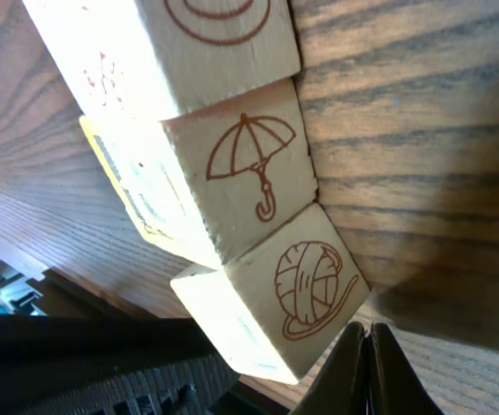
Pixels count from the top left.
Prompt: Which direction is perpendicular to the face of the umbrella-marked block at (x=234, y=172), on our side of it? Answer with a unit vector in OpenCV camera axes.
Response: (0.66, 0.16, -0.73)

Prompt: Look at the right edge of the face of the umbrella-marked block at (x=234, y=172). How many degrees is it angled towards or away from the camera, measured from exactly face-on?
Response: Away by 40°.

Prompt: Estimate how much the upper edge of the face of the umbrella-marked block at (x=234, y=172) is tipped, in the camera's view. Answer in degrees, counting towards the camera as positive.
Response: 8

